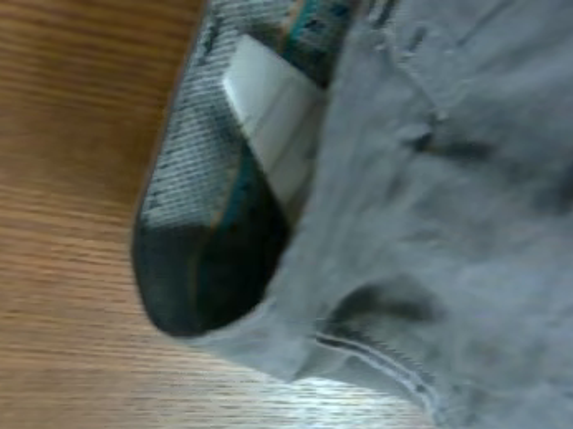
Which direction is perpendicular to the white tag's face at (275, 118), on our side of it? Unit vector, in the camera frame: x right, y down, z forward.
[0.35, 0.31, -0.88]
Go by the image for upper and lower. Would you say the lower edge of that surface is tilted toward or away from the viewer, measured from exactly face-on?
away
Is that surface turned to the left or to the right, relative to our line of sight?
right
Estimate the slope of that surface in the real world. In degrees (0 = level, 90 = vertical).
3 degrees
